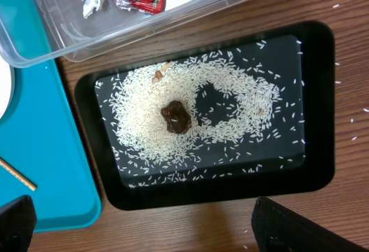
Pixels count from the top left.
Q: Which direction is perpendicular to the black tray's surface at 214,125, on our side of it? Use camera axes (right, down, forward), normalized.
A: (0.02, 0.32, -0.95)
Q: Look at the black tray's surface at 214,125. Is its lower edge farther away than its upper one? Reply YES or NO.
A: YES
